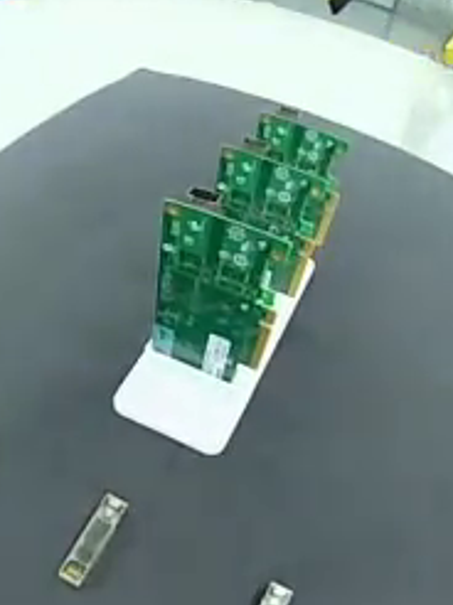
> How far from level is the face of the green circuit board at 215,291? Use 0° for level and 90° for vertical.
89 deg
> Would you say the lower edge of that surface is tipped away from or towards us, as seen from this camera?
Away
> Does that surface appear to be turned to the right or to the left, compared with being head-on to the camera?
Left
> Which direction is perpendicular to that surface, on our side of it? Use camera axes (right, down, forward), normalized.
x=-0.35, y=0.59, z=-0.73
